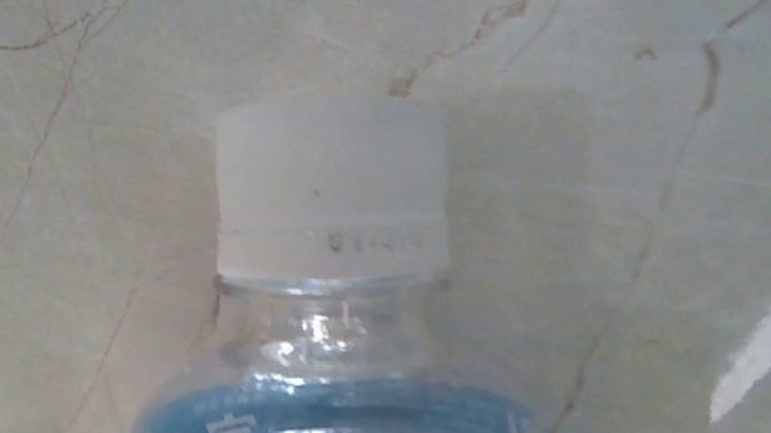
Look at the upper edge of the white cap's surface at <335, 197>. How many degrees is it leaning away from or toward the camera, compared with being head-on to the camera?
1 degree toward the camera
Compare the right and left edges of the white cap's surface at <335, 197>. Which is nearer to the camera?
The right edge
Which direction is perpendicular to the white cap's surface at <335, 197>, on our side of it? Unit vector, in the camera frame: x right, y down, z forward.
[-0.16, 0.03, -0.99]
